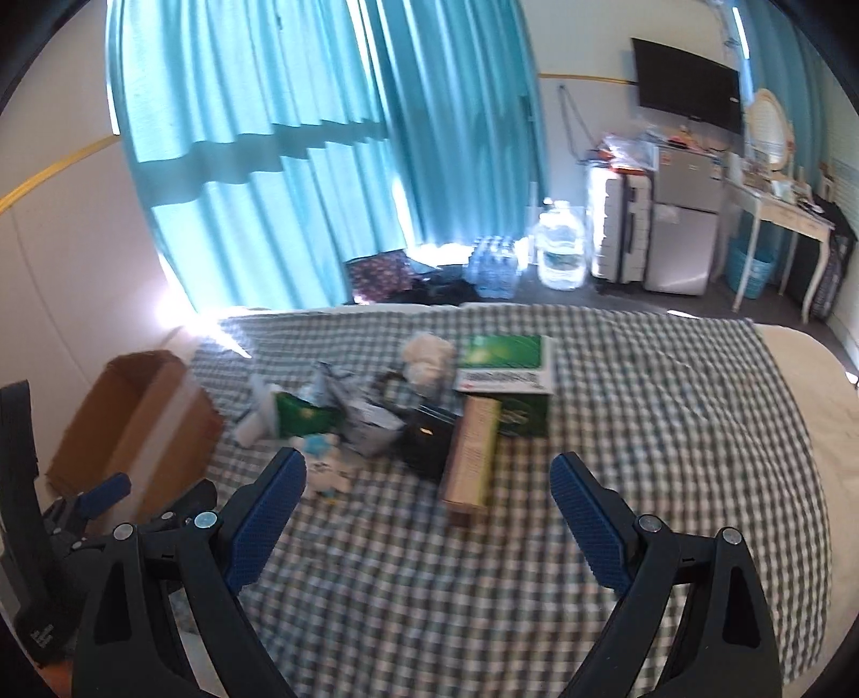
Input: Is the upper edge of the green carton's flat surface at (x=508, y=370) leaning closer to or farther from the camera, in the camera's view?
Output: Farther from the camera
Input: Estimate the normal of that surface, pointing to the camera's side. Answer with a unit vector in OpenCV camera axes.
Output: [-0.24, -0.70, -0.68]
